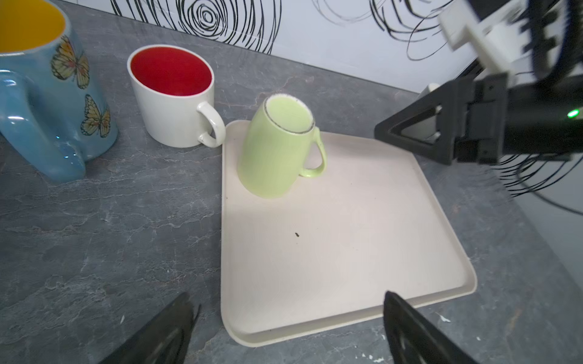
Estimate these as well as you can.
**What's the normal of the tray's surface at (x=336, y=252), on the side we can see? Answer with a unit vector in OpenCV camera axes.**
[0.33, -0.52, -0.79]

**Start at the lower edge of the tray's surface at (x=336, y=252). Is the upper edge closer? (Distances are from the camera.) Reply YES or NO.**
NO

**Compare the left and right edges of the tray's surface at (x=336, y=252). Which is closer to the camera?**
the left edge

